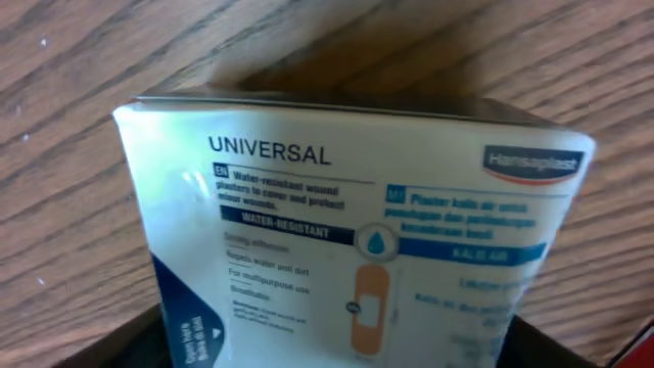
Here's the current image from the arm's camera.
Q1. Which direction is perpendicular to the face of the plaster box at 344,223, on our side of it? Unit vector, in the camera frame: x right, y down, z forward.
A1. (-0.21, 0.35, -0.92)

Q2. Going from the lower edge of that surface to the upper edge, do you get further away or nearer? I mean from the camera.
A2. Nearer

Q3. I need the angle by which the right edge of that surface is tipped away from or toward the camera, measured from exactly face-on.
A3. Toward by 10°

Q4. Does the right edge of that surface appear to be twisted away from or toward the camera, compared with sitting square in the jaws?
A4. Toward

